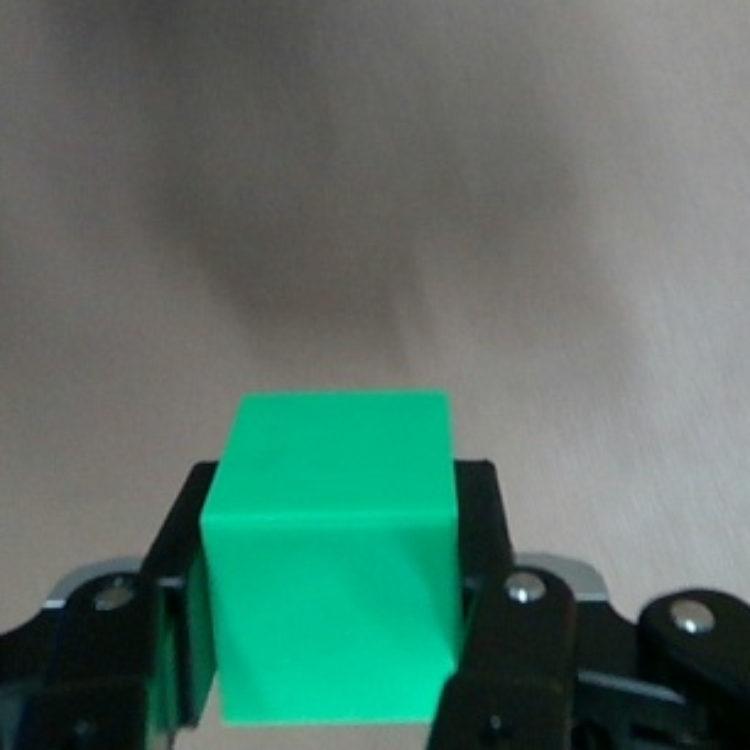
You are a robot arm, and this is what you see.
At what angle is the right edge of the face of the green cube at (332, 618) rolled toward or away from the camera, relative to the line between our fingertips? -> 3° toward the camera
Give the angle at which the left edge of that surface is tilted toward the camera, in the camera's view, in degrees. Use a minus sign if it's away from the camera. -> -7
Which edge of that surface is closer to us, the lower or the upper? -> The upper edge
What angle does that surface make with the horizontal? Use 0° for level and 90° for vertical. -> 12°
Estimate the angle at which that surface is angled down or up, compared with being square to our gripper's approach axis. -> 4° down
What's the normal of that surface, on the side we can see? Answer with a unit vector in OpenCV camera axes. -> [-0.07, 0.39, -0.92]
